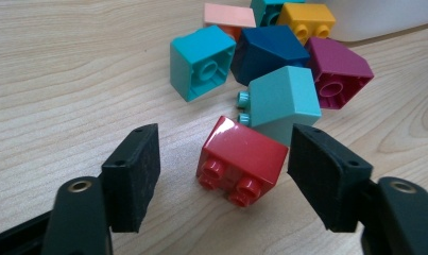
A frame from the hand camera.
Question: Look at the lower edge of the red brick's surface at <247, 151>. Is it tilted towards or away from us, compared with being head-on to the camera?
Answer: towards

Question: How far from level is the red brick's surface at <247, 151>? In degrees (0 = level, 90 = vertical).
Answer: 2 degrees

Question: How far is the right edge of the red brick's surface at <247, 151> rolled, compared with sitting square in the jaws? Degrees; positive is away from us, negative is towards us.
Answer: 6

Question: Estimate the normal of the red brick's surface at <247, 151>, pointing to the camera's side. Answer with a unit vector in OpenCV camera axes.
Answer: x=0.14, y=-0.48, z=-0.86

